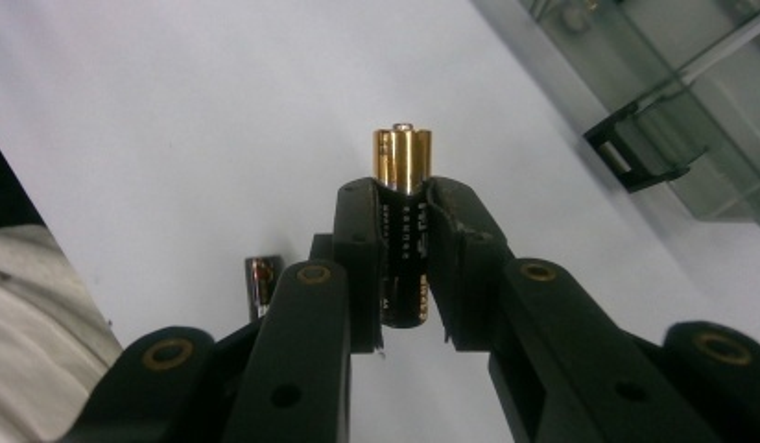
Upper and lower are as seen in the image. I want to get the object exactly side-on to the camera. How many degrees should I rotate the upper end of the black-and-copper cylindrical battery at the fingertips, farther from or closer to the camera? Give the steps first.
Ends: upper 402,124; lower 407,327
Axis, lower to upper (right, down, forward): [-0.03, -1.00, -0.08]
Result: turn it farther from the camera by 6°
